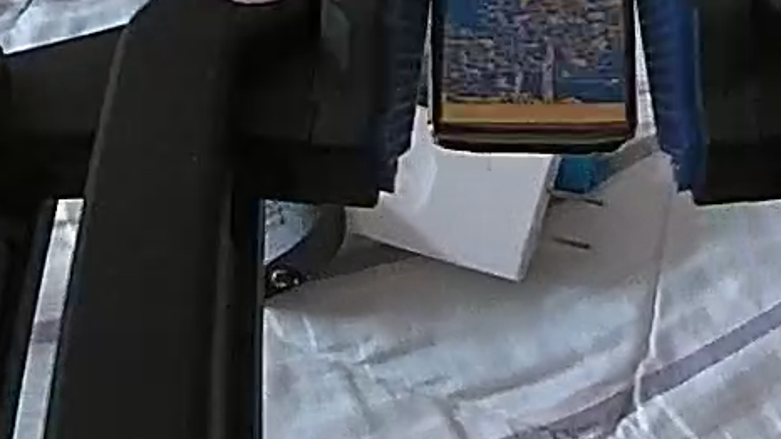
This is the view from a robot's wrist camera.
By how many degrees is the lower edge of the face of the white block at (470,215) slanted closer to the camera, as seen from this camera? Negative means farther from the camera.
-5
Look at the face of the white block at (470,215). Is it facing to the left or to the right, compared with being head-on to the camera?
left
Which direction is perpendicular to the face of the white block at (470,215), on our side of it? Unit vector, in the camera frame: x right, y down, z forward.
(-0.25, 0.09, -0.96)
